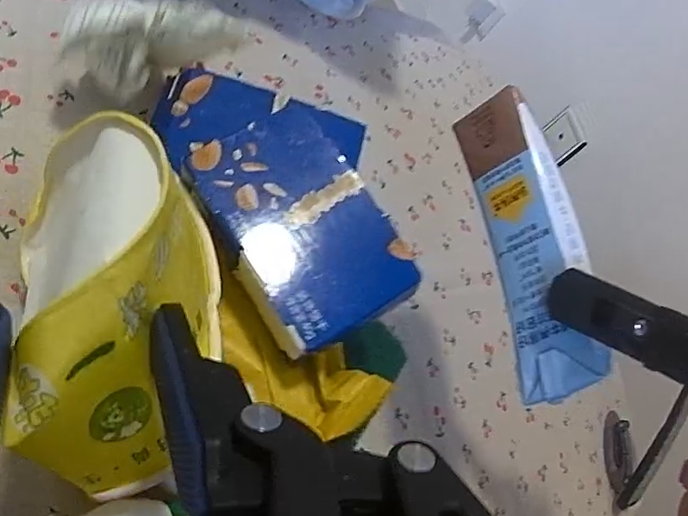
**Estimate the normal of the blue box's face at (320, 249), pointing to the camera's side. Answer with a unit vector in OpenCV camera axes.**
x=0.31, y=-0.32, z=-0.89

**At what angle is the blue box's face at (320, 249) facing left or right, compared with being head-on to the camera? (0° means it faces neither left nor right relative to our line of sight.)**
Right by 17 degrees

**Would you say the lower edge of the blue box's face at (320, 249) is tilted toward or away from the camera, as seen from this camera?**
Toward

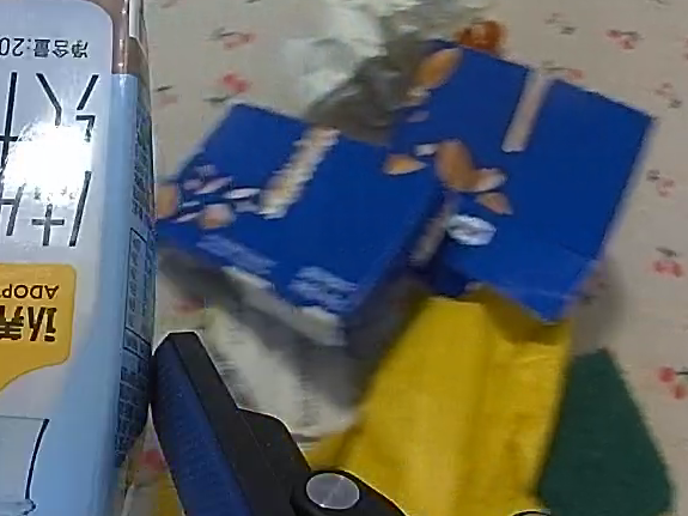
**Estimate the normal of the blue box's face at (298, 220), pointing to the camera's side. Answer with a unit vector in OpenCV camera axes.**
x=-0.25, y=-0.55, z=-0.80

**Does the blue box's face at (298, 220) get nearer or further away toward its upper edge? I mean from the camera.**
Further away

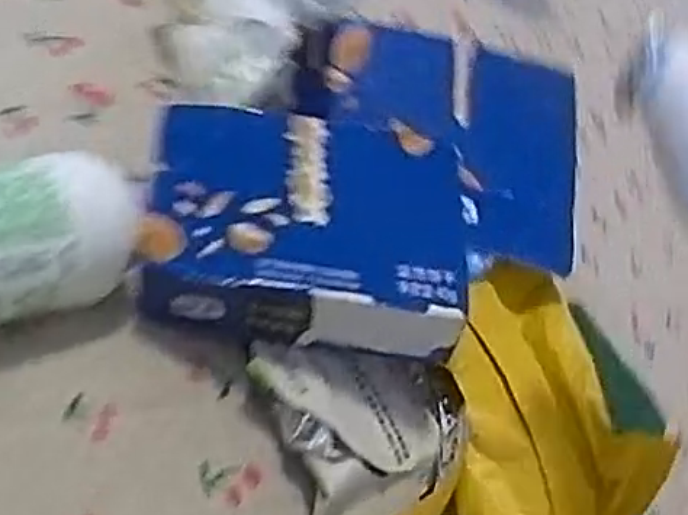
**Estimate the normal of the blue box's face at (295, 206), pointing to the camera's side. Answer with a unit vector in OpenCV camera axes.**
x=0.16, y=-0.60, z=-0.78

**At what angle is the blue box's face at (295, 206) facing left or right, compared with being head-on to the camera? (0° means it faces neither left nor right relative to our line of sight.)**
Right by 8 degrees

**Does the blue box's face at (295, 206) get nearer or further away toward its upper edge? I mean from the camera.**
Further away

